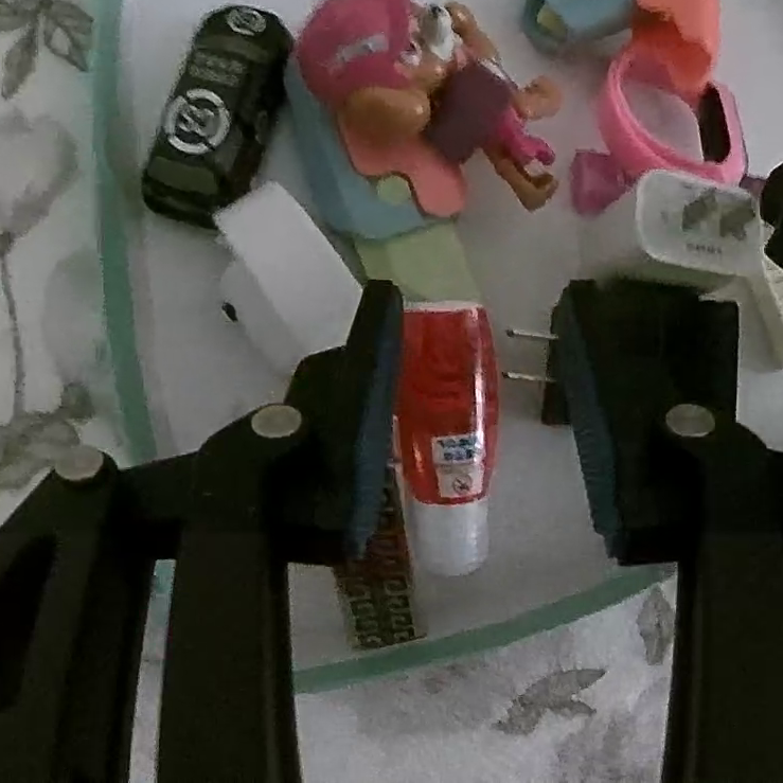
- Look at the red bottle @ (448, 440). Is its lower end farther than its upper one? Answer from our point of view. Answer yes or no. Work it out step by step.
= Ends: lower (447, 575); upper (450, 304)
Axis, upper to lower (right, down, forward): x=-0.01, y=0.97, z=0.23
Result: Yes
